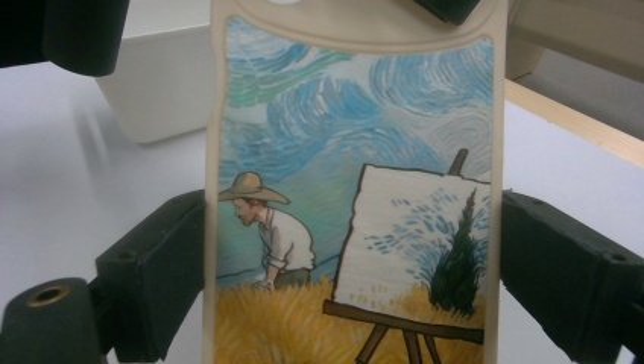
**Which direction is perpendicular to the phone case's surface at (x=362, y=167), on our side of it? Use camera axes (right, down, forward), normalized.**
[0.01, -0.03, -1.00]

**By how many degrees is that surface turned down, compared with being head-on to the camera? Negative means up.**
-4

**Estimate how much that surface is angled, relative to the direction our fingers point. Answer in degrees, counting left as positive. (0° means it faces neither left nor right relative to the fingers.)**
0

